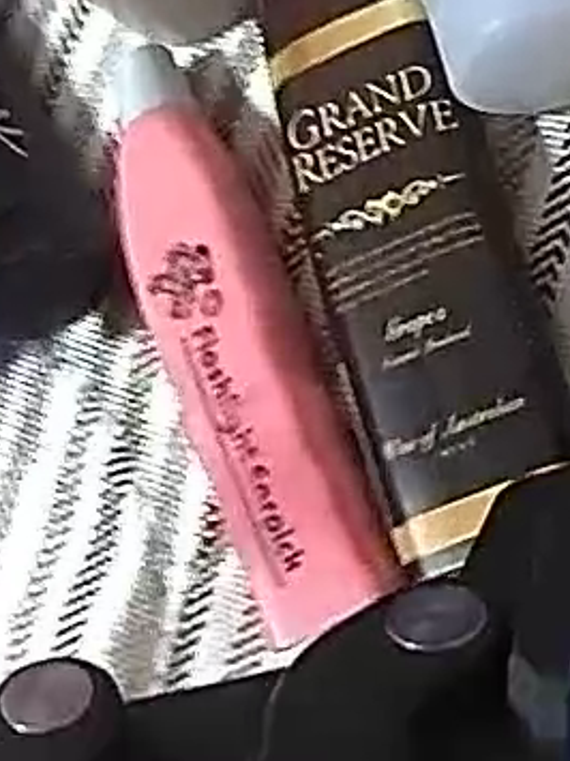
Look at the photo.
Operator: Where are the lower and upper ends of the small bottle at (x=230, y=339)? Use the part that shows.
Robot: (x=353, y=623) and (x=133, y=45)
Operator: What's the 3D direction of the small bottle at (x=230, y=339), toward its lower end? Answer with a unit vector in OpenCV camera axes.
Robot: x=0.34, y=0.85, z=-0.41
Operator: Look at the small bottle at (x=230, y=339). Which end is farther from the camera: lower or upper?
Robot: the upper end
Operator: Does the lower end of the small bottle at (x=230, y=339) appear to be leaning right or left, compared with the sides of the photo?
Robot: right
